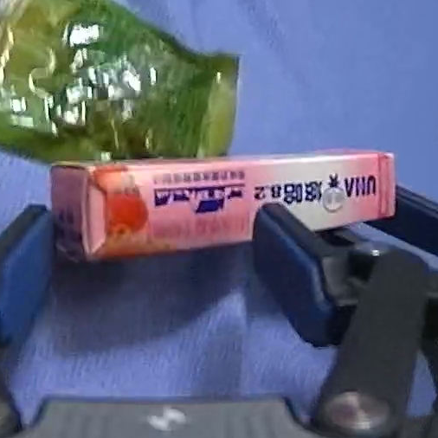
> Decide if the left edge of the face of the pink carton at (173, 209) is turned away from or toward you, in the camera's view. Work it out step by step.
Normal (right, down, forward): [0.59, 0.11, -0.80]
Result: toward
